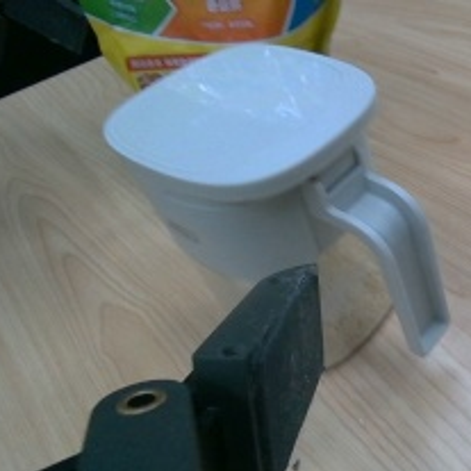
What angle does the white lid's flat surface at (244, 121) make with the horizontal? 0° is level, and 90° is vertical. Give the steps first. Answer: Normal (right, down, forward): [-0.37, -0.68, -0.63]
Up: [-0.37, -0.69, -0.62]
Result: 1 deg
